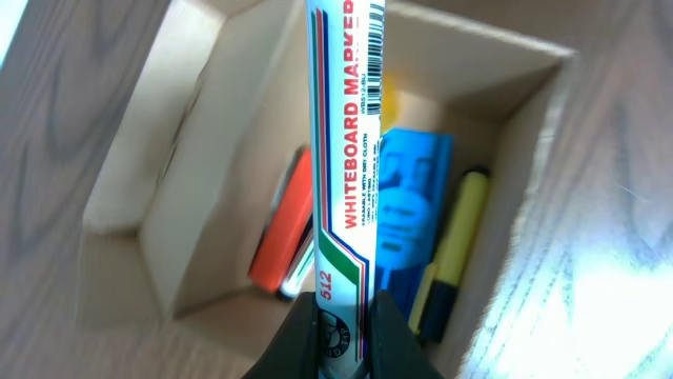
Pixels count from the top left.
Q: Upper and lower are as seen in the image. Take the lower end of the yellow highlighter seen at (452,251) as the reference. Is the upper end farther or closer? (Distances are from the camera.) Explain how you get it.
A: Ends: upper (483,167); lower (421,336)
Axis, lower to upper (right, down, forward): x=0.42, y=-0.87, z=0.26
Result: farther
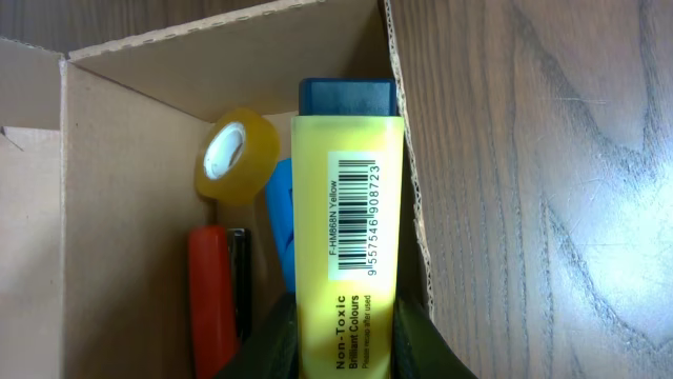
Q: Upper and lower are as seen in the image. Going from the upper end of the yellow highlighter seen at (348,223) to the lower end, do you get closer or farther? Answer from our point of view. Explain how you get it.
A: Ends: lower (351,378); upper (345,78)
Axis, upper to lower (right, down, forward): x=0.03, y=0.99, z=0.14
Result: farther
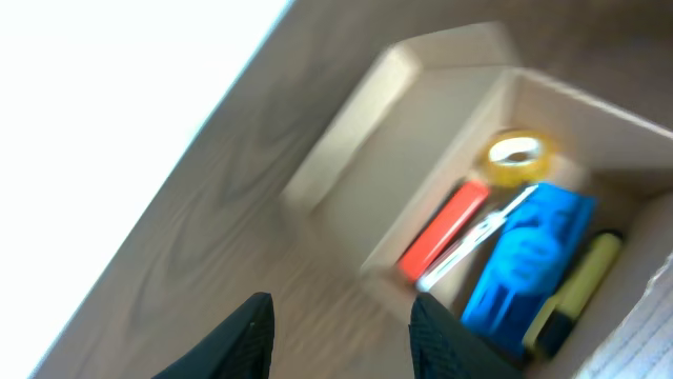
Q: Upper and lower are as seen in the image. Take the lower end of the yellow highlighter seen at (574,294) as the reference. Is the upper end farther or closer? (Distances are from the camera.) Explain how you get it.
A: Ends: upper (617,232); lower (532,353)
Axis, lower to upper (right, down, forward): x=0.67, y=-0.72, z=0.18
Result: farther
